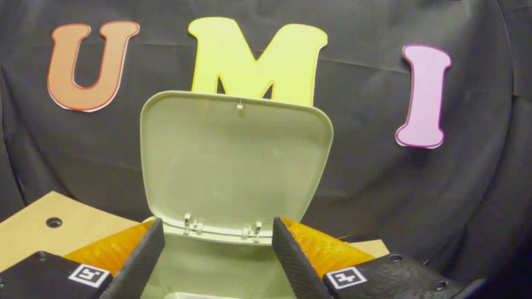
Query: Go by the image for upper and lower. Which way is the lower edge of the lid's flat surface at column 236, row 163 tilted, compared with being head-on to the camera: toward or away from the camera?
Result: away
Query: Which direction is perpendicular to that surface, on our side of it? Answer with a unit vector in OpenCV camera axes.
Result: (0.09, 0.48, -0.87)
